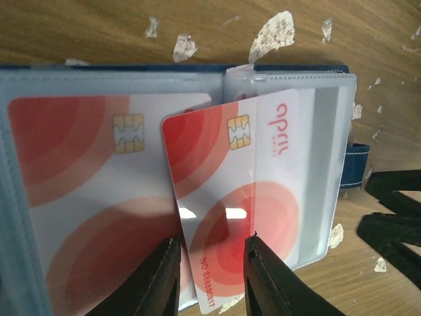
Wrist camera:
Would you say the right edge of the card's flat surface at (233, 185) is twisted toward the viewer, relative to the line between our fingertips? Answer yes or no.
No.
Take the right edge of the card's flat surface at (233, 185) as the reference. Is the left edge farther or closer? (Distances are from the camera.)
Closer.
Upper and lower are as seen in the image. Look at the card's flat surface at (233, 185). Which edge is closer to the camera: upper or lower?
Upper.
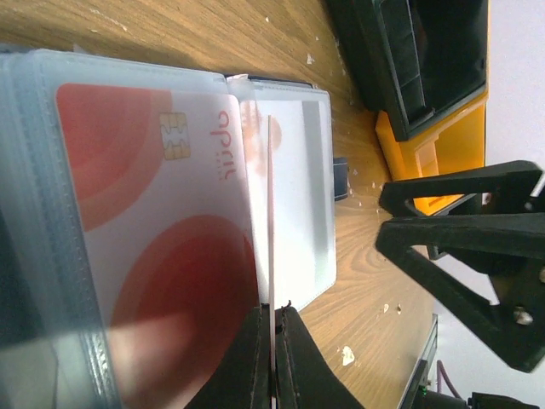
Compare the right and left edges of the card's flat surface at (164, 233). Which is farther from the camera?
Right.
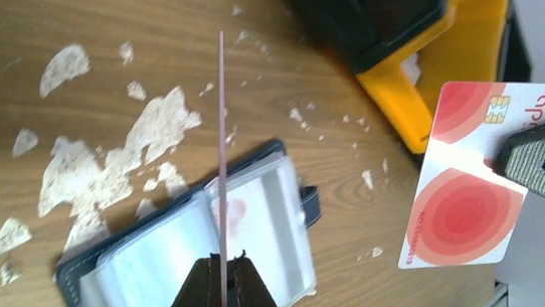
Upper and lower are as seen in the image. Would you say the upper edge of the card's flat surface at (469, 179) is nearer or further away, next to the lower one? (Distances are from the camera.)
Nearer.
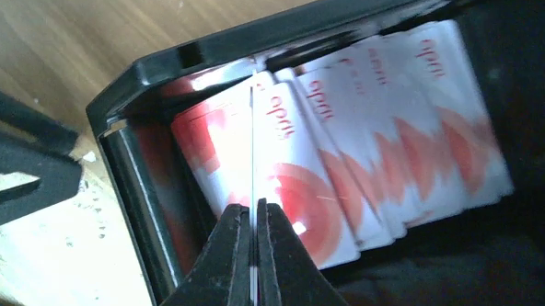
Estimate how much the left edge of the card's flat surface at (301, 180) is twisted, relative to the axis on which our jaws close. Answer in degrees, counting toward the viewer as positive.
3
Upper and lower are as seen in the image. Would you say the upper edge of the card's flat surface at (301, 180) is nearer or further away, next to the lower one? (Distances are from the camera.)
Nearer.
